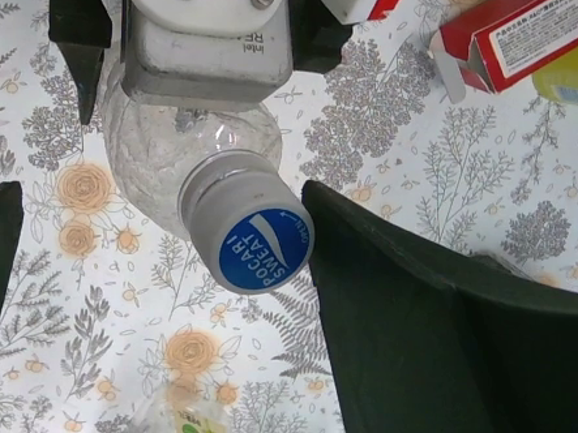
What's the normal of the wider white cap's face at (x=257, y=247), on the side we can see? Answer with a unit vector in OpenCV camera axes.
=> x=0.34, y=0.51, z=-0.79
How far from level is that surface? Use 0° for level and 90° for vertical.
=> 8 degrees.
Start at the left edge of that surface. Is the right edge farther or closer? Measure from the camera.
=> Farther.
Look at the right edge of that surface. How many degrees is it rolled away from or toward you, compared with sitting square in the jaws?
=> Away from me by 8 degrees.
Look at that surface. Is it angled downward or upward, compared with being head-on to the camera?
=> Downward.
